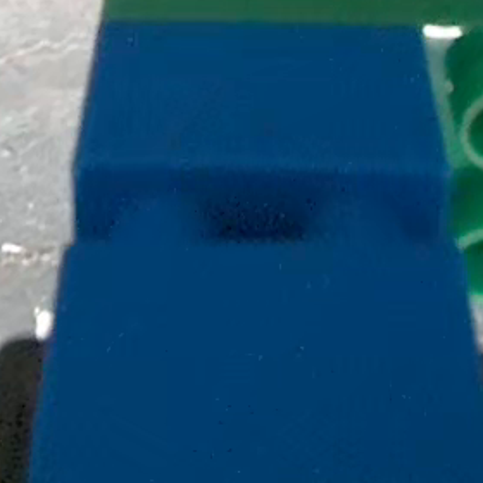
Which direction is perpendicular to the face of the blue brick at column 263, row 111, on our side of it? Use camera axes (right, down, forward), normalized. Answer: x=0.00, y=-0.71, z=-0.71
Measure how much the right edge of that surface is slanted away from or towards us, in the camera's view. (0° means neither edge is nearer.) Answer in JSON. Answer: {"direction": "away", "degrees": 1}
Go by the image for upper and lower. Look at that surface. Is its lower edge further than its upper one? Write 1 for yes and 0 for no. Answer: 0
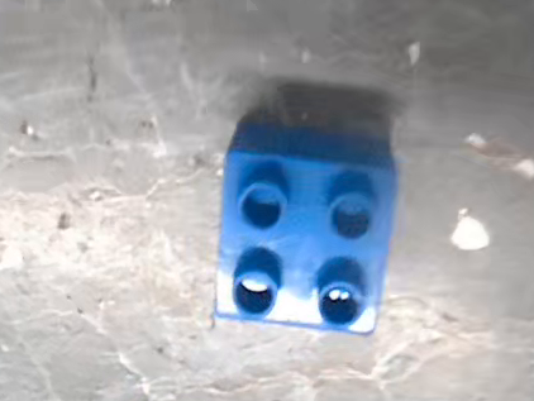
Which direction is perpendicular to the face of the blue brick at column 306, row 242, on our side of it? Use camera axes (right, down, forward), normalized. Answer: x=-0.06, y=0.22, z=-0.97
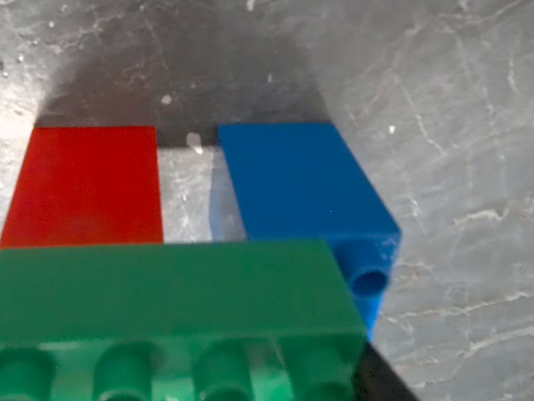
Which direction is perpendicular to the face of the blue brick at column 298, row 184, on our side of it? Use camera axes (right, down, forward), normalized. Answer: x=0.12, y=-0.72, z=-0.68
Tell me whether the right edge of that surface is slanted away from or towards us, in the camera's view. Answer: away
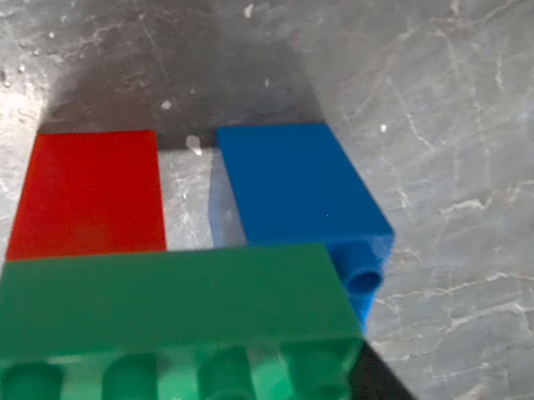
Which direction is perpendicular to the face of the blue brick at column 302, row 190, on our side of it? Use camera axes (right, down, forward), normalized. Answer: x=0.16, y=-0.66, z=-0.74
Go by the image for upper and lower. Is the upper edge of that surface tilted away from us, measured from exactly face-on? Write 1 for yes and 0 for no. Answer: 1
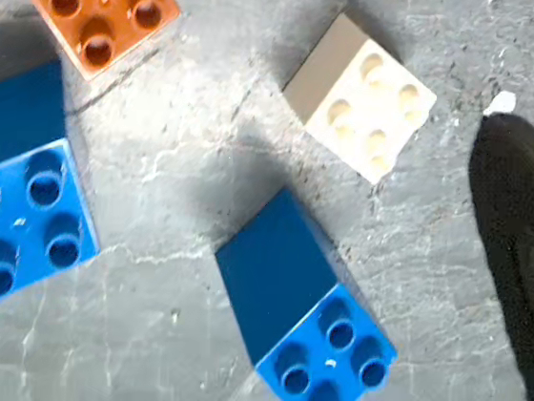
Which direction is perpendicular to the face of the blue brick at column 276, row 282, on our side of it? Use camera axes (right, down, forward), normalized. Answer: x=-0.55, y=-0.56, z=-0.62
